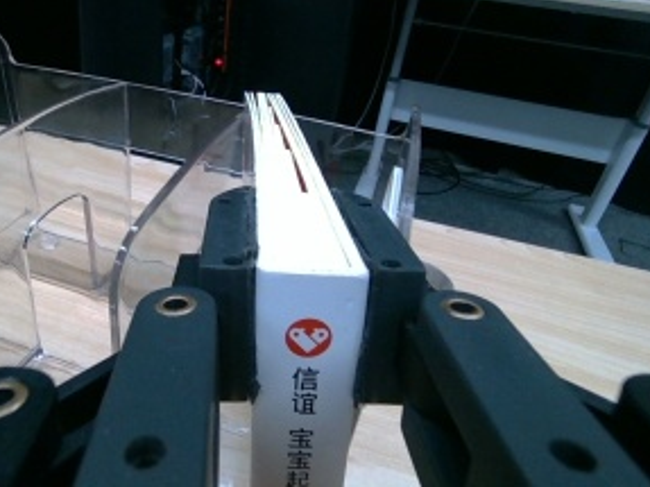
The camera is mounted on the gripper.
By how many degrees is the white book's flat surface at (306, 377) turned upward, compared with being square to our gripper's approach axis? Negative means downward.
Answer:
-4
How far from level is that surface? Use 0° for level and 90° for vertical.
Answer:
79°
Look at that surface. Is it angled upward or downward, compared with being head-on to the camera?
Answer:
Downward
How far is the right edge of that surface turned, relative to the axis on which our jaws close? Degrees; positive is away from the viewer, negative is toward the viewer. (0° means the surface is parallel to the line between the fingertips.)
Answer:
1
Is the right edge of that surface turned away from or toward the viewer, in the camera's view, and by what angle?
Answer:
Away from the viewer by 8°
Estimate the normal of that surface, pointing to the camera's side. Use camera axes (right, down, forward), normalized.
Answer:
x=0.15, y=0.43, z=-0.89
